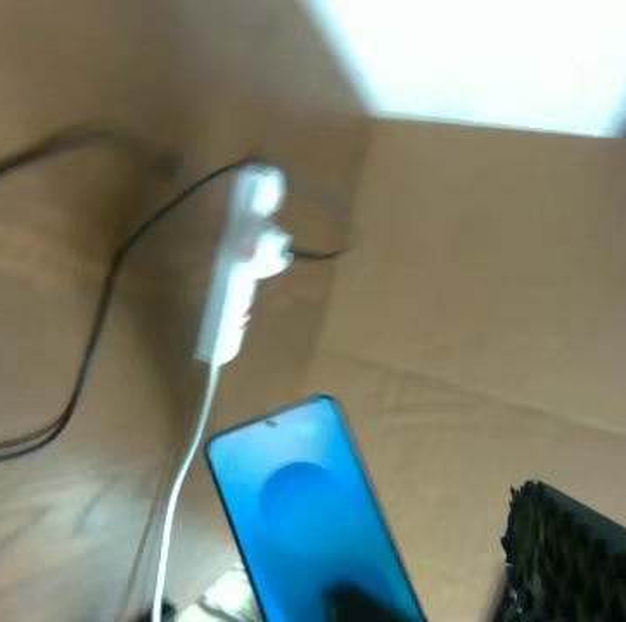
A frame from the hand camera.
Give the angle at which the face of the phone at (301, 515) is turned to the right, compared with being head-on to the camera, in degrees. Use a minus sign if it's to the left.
11
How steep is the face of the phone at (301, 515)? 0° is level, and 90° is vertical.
66°
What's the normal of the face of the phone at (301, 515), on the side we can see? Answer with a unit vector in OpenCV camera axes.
[0.21, -0.23, -0.95]
